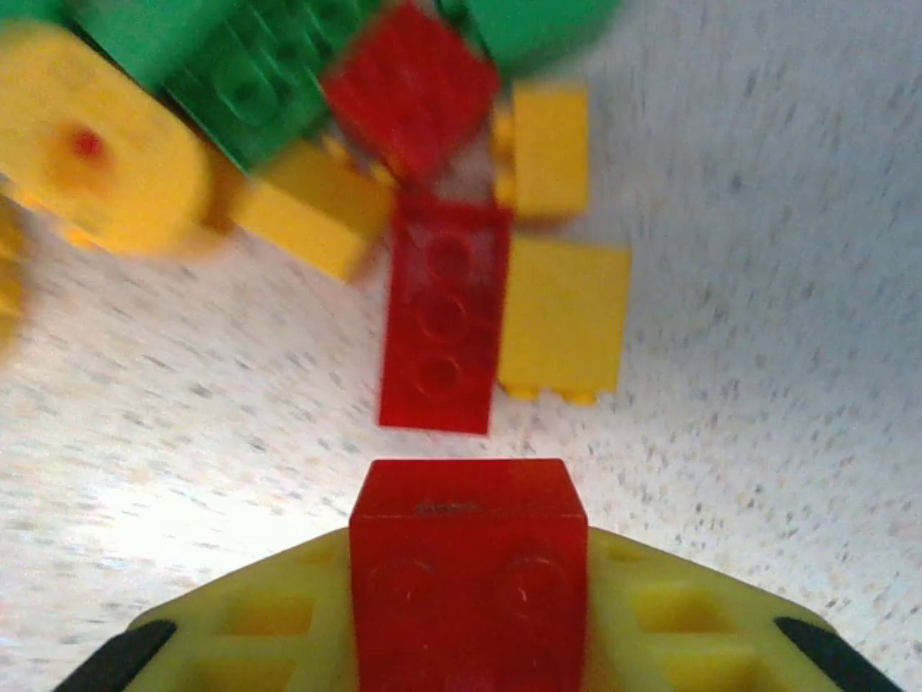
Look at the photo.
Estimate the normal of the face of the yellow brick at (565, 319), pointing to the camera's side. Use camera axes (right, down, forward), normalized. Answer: [0.03, 0.06, -1.00]
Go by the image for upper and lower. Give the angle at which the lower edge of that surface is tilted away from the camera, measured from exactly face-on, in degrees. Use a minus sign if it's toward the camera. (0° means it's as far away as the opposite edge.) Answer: 1
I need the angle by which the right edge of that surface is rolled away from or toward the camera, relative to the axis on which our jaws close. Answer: 3 deg away from the camera
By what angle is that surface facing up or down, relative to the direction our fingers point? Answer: 22 deg up
